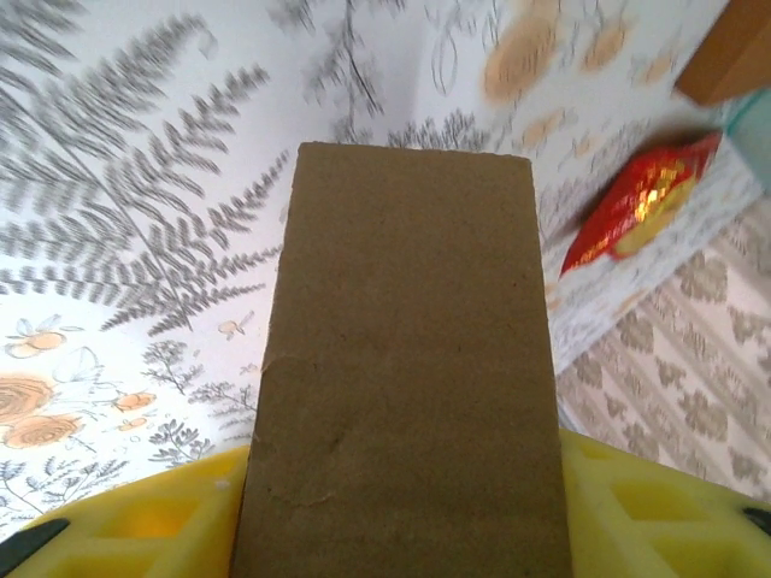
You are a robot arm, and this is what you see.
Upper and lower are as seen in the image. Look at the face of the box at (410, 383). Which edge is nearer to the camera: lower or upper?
lower
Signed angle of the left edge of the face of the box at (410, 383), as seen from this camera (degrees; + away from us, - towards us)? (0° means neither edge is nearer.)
-5
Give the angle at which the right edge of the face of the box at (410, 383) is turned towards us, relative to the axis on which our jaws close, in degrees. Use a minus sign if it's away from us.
-3
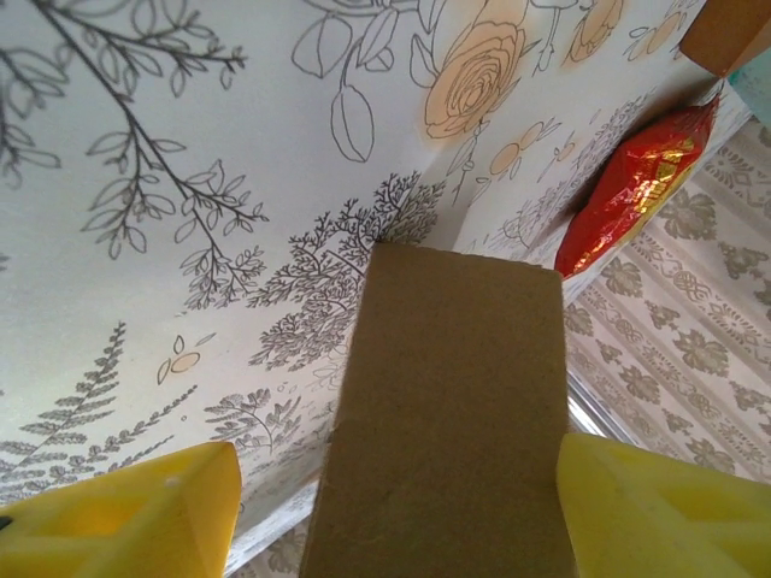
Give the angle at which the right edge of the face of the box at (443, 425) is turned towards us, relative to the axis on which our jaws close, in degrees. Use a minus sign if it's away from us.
-4
